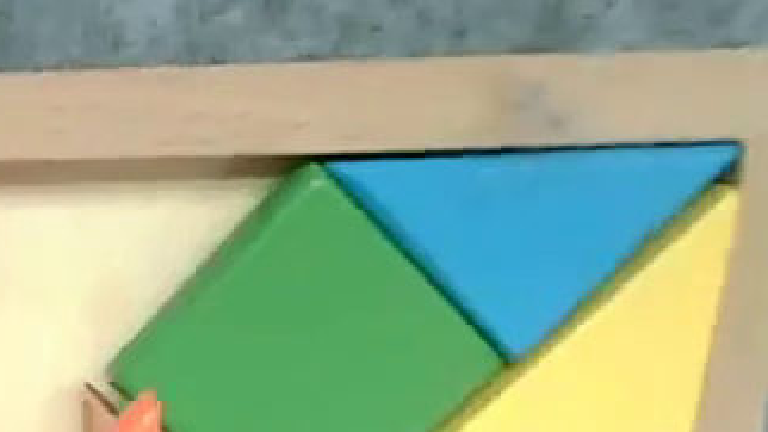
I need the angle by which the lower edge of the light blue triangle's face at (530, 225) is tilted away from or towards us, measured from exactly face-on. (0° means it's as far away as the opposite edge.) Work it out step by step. Normal (right, down, forward): (0.32, 0.08, -0.94)
Result: Away by 6°.
